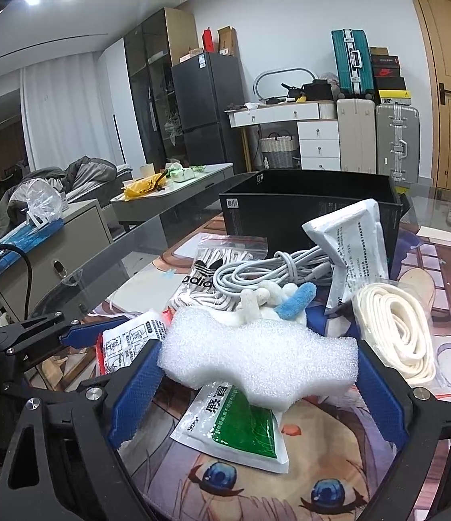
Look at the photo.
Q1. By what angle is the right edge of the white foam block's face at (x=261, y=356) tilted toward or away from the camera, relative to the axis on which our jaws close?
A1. toward the camera by 5°

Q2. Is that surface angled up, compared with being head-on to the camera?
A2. yes

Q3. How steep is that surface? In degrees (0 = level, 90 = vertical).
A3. 14°

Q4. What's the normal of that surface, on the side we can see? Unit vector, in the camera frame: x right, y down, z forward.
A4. [-0.17, -0.70, -0.69]

